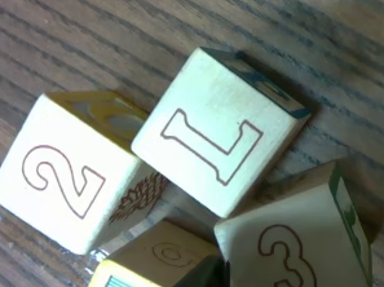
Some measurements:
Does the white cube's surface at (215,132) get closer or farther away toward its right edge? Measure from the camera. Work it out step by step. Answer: Normal (right, down, forward): [-0.37, 0.14, -0.92]
Result: Closer
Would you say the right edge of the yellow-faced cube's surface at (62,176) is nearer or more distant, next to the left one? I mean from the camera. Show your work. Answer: Normal (right, down, forward): [-0.38, 0.13, -0.92]
Result: Nearer
